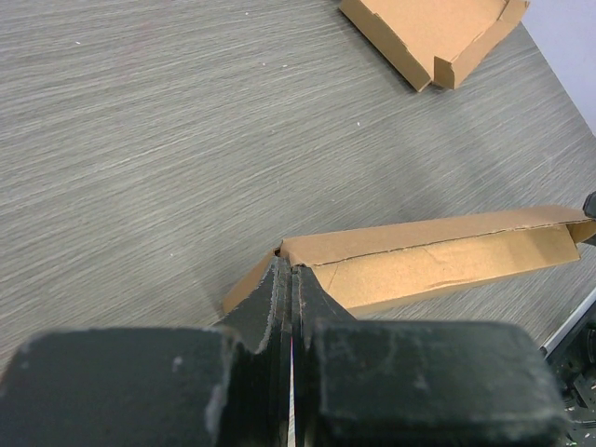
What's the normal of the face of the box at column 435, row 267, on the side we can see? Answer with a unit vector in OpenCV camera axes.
x=0.37, y=-0.21, z=-0.90
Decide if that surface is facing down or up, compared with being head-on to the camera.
Up
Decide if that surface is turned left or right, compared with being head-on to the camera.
Right
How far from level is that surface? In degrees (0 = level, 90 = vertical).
4°
